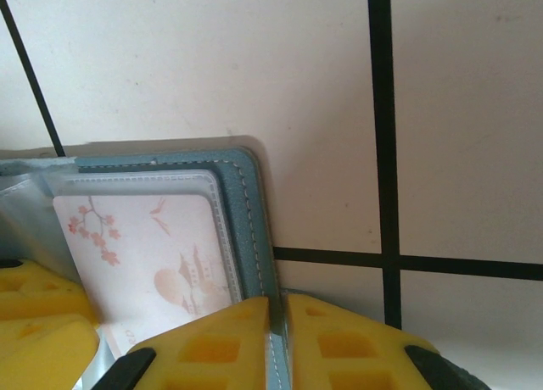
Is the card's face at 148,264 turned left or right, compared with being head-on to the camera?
left
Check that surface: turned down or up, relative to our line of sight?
down
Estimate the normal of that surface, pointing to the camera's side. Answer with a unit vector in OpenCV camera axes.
x=-0.32, y=0.35, z=-0.88
